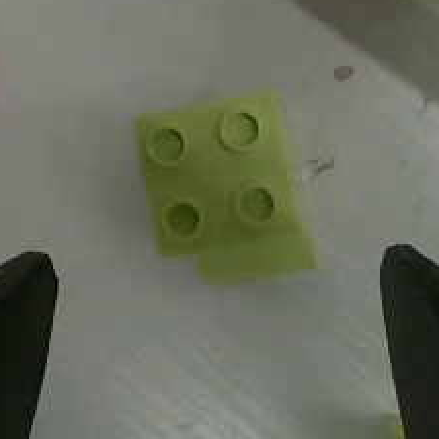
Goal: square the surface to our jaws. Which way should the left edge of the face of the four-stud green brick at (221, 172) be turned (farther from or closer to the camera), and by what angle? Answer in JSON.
{"turn": "closer", "degrees": 7}

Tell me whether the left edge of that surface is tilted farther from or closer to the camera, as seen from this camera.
Farther.

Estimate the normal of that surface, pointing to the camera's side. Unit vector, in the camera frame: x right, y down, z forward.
(-0.16, 0.10, -0.98)

